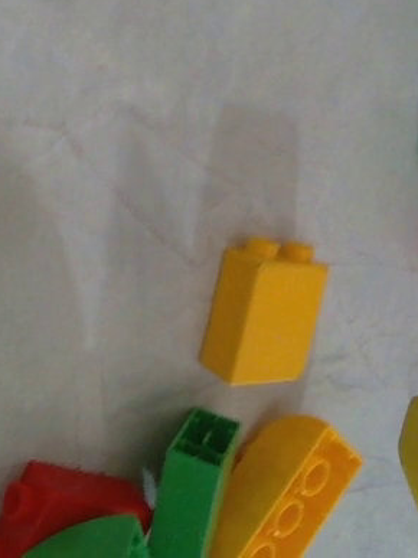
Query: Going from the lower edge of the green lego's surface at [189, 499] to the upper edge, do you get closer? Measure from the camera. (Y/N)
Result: Y
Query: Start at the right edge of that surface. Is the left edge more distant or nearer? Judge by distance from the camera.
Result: More distant.
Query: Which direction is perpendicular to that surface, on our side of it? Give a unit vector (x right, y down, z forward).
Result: [-0.23, 0.12, -0.96]
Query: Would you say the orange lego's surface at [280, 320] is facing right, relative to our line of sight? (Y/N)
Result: Y
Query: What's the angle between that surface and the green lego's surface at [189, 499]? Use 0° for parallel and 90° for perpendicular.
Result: 53 degrees.
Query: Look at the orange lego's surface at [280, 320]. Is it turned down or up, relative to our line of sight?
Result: Down.
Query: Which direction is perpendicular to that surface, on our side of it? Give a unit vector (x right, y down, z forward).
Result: [0.61, 0.31, -0.73]
